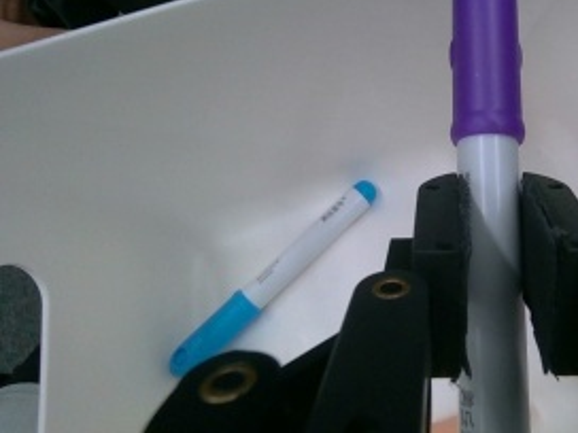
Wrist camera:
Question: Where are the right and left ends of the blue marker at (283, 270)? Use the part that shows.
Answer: (374, 185) and (171, 373)

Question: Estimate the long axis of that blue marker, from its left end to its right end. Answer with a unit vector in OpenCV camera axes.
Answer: x=0.73, y=-0.68, z=0.05

